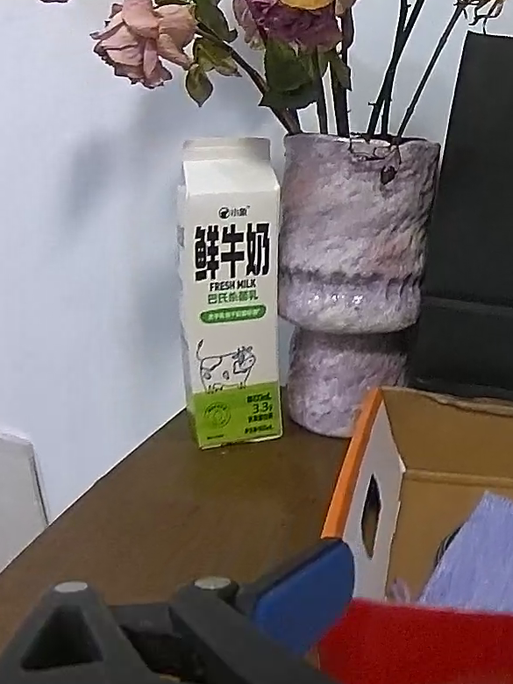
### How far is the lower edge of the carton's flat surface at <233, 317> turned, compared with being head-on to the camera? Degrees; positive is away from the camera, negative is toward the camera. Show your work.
Normal (right, down, forward): [0.21, 0.29, -0.93]
Result: 15

